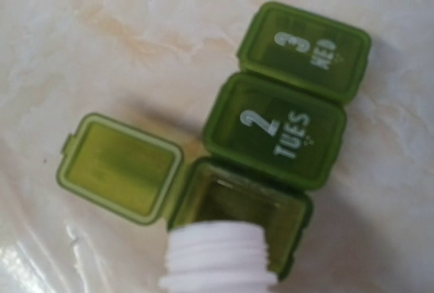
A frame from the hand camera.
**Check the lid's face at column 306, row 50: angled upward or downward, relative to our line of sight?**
up

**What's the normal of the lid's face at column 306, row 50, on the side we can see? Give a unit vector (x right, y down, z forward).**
(-0.12, -0.24, -0.96)

